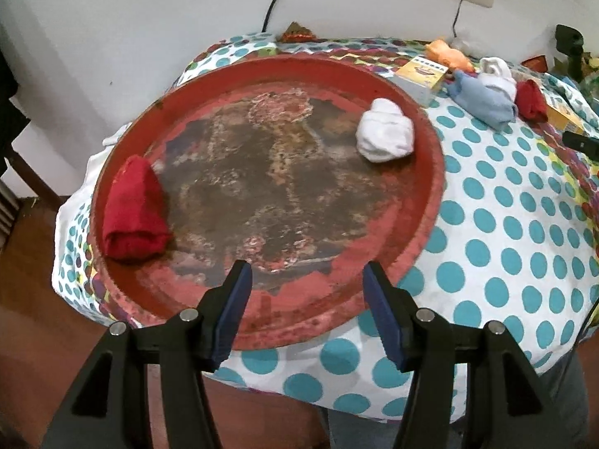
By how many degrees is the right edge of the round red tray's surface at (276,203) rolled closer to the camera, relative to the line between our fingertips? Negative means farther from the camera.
5
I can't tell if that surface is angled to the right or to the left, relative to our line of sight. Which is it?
left
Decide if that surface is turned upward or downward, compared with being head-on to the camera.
up
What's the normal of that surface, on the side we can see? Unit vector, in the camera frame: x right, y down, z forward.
[-0.10, -0.49, -0.87]
